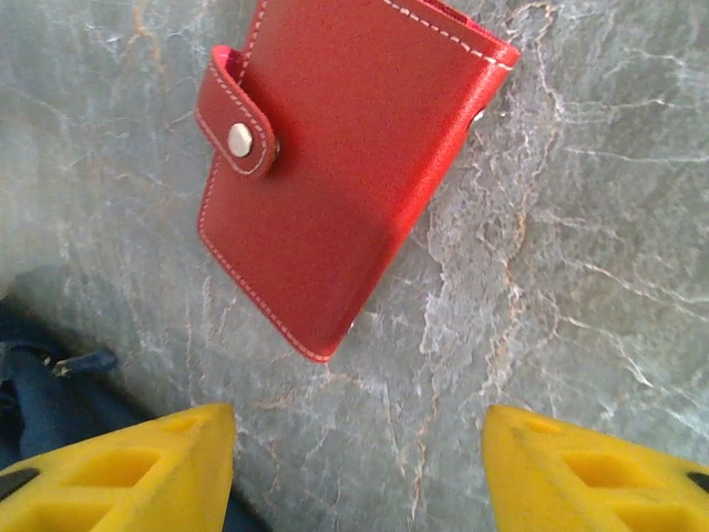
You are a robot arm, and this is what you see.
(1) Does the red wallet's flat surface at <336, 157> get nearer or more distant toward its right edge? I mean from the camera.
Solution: Nearer.
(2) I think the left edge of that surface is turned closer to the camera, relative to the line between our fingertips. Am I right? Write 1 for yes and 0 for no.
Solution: 0
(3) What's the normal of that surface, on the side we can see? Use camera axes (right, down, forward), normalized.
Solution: [-0.57, 0.25, -0.78]
